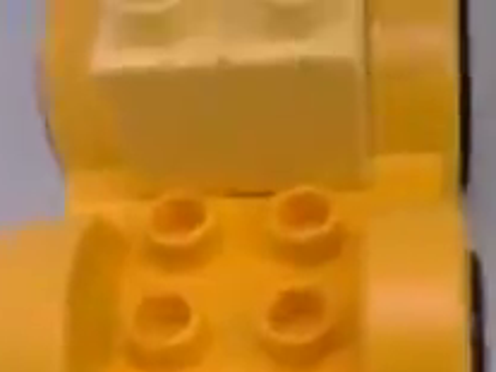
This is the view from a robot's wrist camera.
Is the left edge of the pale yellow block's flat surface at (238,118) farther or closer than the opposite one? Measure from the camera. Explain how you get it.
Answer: Normal (right, down, forward): x=-0.11, y=0.64, z=-0.76
Result: farther
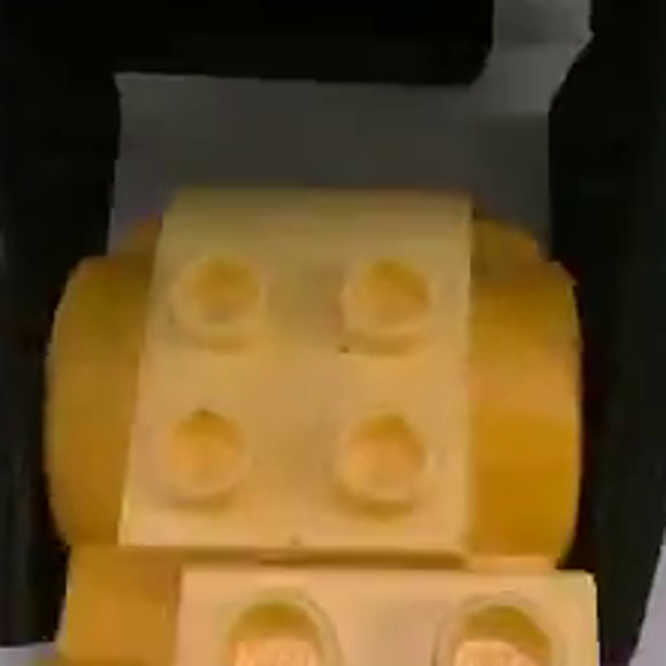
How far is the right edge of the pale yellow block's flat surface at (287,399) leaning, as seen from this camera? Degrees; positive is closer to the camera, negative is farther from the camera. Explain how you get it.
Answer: Normal (right, down, forward): x=-0.05, y=-0.47, z=-0.88
Result: 5
